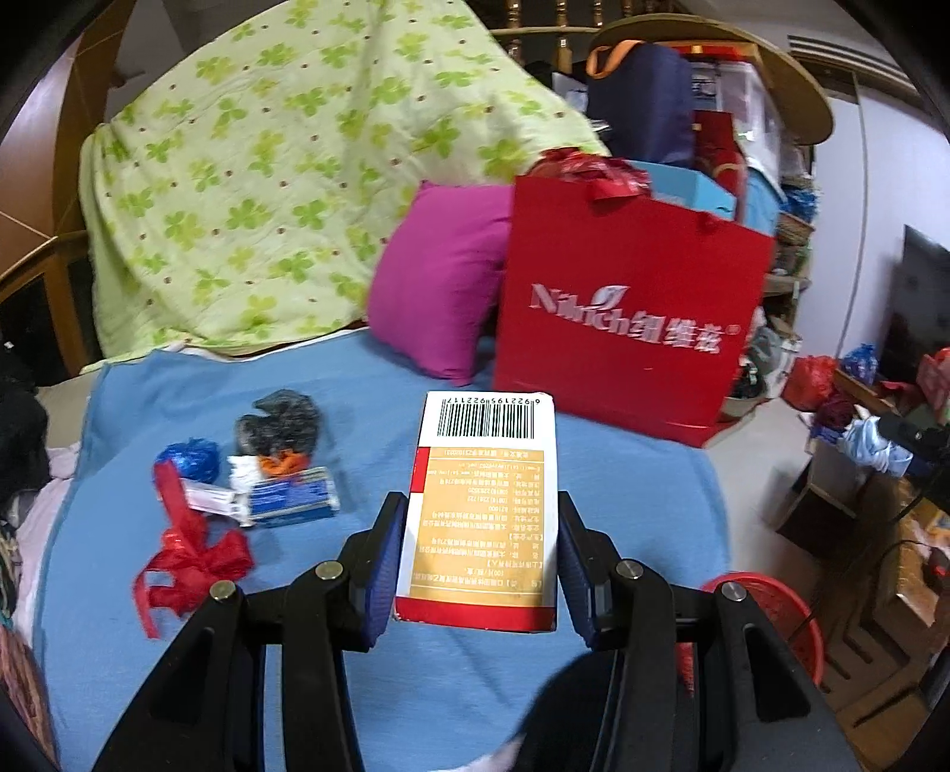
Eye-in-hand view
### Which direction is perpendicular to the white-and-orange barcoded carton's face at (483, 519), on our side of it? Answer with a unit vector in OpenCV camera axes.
[-0.05, -0.60, -0.80]

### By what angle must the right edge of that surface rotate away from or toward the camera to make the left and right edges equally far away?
Turn it away from the camera by 2°

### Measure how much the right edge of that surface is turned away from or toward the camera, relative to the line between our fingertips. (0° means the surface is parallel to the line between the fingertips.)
Toward the camera by 4°

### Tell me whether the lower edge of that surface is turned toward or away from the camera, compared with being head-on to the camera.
Toward the camera

